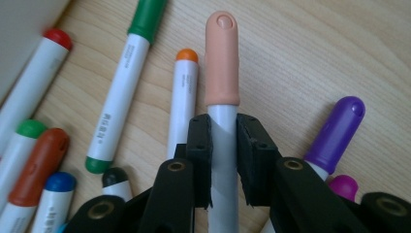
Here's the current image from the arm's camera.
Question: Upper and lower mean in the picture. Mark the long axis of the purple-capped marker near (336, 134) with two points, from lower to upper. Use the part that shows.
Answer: (315, 168) and (357, 97)

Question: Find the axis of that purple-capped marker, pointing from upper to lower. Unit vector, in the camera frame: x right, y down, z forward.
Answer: x=-0.55, y=0.83, z=-0.09

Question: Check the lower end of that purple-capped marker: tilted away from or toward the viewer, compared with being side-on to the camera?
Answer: Toward the viewer.

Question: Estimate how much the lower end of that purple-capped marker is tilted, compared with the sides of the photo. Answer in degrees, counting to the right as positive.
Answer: -31

